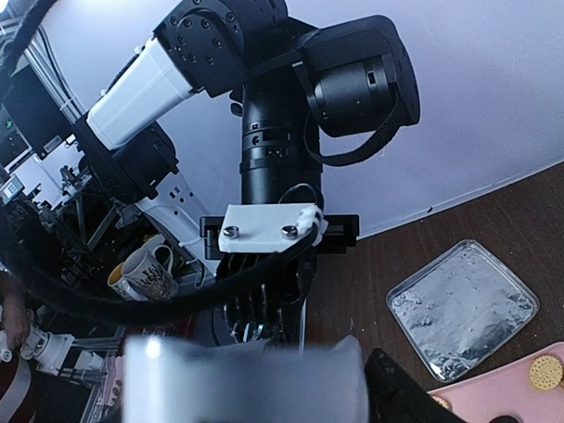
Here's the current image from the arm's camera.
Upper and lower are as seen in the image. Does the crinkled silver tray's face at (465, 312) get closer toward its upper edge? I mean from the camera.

Nope.

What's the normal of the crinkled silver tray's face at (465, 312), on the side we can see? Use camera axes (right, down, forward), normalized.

(-0.46, -0.70, -0.54)

